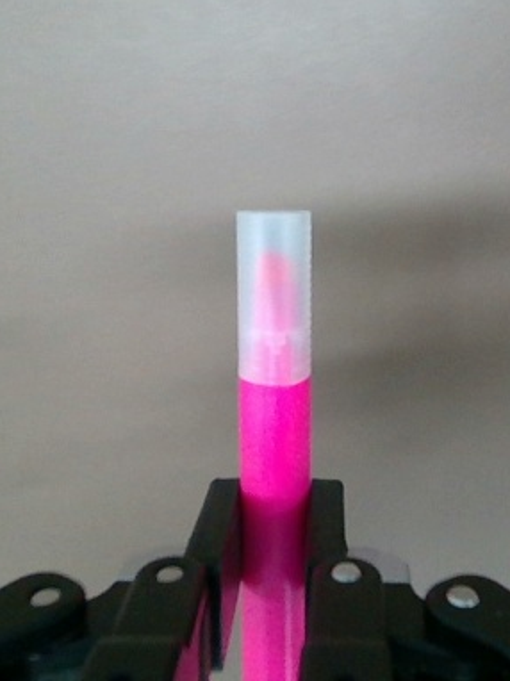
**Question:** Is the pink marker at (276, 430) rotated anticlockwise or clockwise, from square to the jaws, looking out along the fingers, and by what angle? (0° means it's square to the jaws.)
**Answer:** clockwise by 2°

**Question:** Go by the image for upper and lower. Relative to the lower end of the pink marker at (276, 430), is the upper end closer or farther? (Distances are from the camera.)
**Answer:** closer

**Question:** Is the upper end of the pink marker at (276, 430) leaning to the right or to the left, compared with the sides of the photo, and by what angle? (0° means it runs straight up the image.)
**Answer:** 0°

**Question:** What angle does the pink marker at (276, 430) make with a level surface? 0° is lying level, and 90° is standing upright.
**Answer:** 10°

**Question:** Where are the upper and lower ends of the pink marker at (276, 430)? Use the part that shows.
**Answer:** (277, 212) and (275, 680)

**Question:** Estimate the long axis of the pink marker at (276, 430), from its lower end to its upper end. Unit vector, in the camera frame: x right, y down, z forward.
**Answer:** [0.00, -0.99, -0.17]

